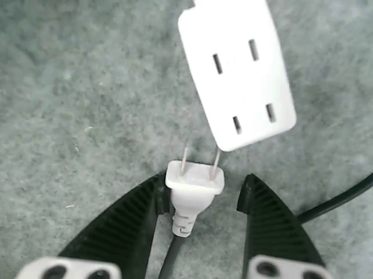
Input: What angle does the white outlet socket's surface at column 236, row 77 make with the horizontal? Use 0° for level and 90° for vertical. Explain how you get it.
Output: Normal (right, down, forward): [0.03, 0.33, -0.94]
Up: [0.04, 0.37, -0.93]
Result: 3 deg
